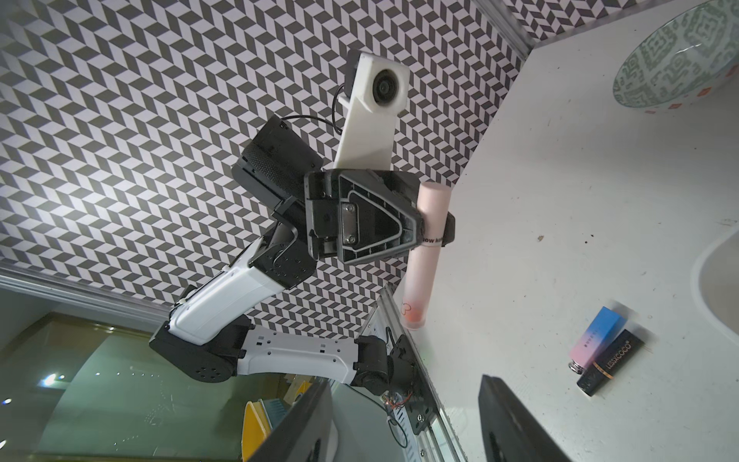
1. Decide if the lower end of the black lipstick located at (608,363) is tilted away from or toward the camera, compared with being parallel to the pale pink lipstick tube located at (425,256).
toward the camera
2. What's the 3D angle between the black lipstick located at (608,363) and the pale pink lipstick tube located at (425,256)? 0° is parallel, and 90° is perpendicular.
25°
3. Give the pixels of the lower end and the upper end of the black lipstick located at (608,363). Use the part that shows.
(582,390) and (635,335)
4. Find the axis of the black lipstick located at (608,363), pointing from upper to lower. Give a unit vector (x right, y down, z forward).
(-0.52, 0.82, 0.24)
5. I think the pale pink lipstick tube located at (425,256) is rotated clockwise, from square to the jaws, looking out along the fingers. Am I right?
yes
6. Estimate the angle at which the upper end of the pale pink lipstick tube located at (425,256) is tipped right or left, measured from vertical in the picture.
right by 13°
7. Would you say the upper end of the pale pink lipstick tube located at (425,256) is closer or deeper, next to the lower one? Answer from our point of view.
closer
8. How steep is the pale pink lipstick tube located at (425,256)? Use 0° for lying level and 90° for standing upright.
24°
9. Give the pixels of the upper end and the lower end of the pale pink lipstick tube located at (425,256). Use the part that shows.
(442,184) and (408,329)
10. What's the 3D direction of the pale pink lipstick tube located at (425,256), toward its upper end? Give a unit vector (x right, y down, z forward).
(0.13, -0.91, -0.39)
